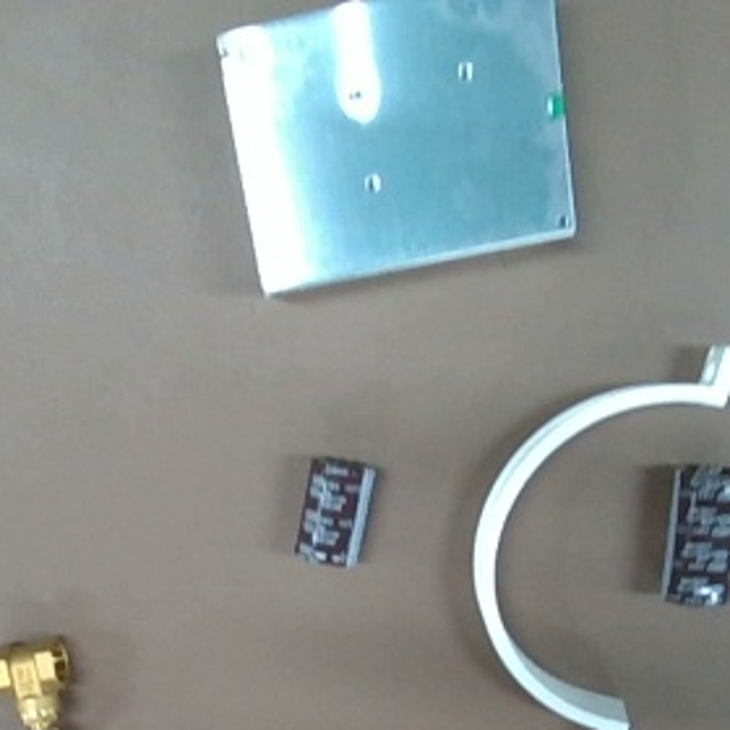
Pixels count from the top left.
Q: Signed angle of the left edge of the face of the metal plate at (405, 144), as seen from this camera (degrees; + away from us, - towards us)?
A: -4
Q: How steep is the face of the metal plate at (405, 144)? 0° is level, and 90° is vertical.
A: 2 degrees
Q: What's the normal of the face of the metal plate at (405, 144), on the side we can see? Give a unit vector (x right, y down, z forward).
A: [0.04, 0.08, -1.00]
